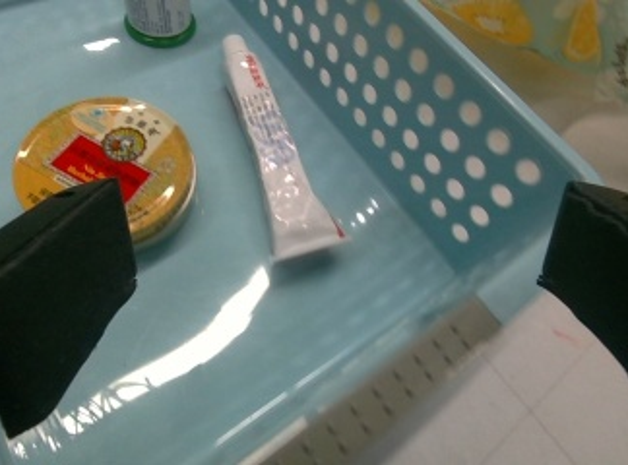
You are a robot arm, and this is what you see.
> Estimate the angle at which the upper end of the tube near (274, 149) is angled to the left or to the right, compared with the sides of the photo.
To the left by 21 deg
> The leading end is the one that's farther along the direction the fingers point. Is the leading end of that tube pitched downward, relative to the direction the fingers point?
No
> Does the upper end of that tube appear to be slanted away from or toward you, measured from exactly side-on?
Away from me
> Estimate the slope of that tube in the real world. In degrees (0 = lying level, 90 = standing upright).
3 deg
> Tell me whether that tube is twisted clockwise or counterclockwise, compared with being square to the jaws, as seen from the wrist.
Counterclockwise
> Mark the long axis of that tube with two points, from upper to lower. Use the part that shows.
(230, 34) and (313, 252)
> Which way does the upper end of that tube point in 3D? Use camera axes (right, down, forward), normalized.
[-0.34, -0.89, 0.31]
